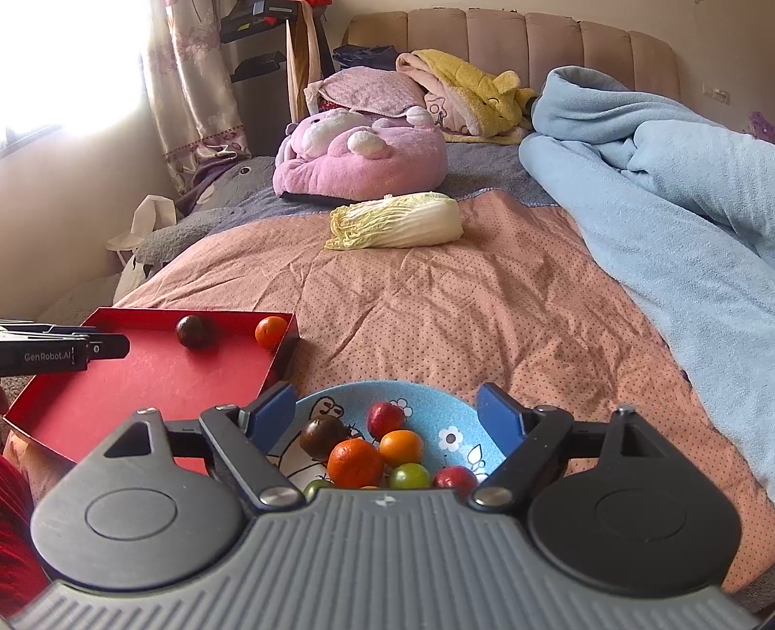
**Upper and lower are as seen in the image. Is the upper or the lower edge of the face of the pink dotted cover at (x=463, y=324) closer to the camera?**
lower

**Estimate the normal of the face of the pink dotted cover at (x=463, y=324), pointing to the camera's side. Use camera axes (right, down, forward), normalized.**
(-0.13, -0.74, -0.66)

